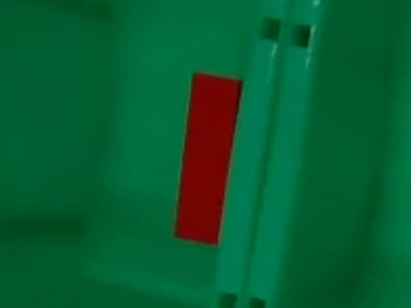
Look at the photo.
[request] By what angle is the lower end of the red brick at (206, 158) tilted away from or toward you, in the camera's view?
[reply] Away by 1 degree
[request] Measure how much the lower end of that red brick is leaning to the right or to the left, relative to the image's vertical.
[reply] Left by 7 degrees
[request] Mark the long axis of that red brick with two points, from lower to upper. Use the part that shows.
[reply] (196, 241) and (217, 74)
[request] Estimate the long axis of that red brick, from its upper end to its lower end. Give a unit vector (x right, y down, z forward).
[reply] [-0.15, 0.99, 0.02]
